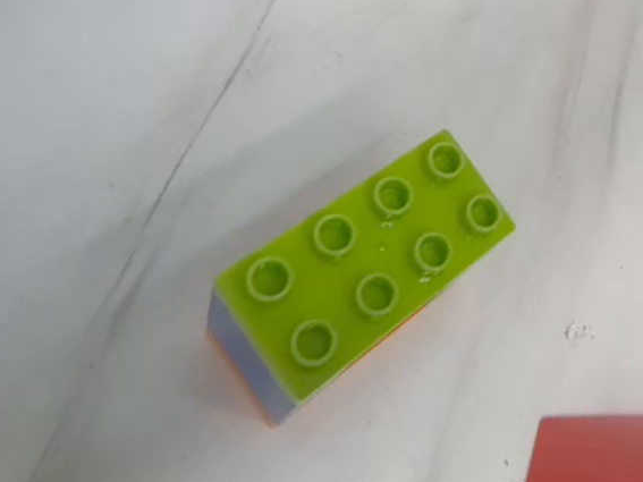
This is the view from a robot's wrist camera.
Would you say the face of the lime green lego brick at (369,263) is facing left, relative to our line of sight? nope
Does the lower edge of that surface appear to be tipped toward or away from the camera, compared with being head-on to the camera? toward the camera
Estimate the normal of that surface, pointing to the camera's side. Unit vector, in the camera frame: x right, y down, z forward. (0.13, -0.29, -0.95)
